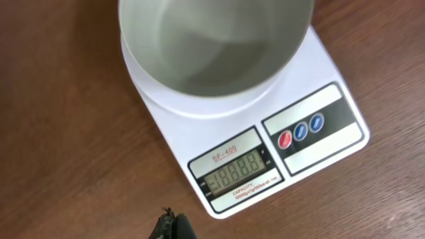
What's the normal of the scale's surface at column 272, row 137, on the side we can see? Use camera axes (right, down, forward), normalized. [0.04, 0.04, -1.00]
